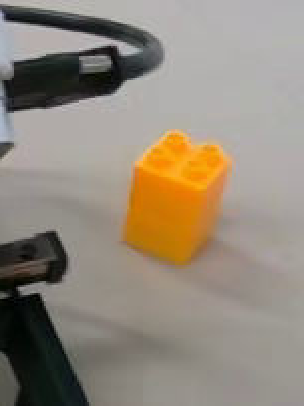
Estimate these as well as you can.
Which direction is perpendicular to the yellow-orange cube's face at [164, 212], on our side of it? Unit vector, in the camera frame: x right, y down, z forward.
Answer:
[-0.34, 0.43, -0.84]
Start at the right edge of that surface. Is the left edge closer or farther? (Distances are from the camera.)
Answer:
farther
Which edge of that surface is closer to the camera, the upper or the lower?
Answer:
upper
